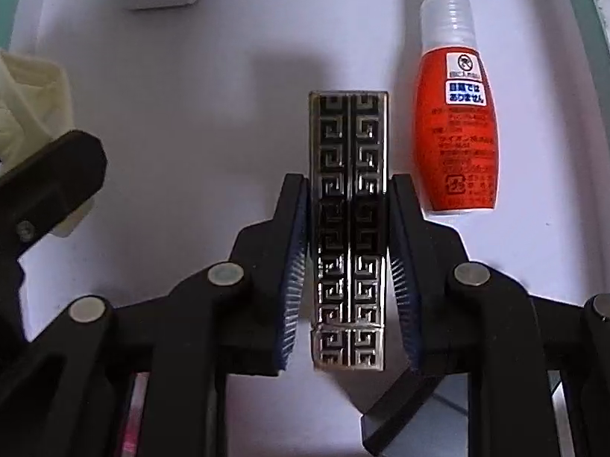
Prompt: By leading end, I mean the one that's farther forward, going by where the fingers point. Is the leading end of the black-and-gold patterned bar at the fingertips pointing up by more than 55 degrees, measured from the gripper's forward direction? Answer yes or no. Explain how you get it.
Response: Ends: upper (348, 91); lower (351, 371)
Axis, lower to upper (right, down, forward): [-0.01, -0.99, -0.16]
Fingers: [0.07, -0.57, 0.82]
Result: yes

